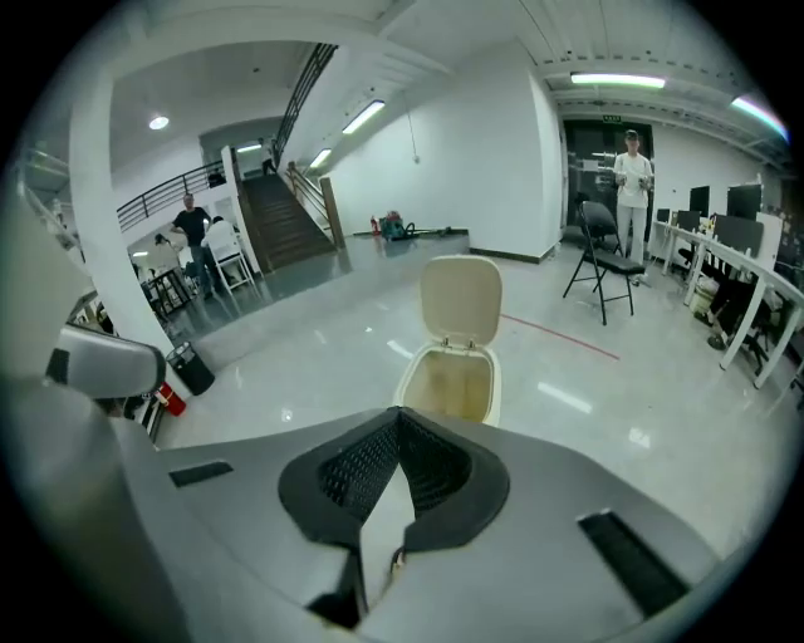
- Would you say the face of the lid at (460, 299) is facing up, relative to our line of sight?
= no
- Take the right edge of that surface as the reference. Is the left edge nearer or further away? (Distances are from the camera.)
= further away
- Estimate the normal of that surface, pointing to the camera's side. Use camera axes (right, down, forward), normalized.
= x=-0.41, y=0.59, z=-0.69
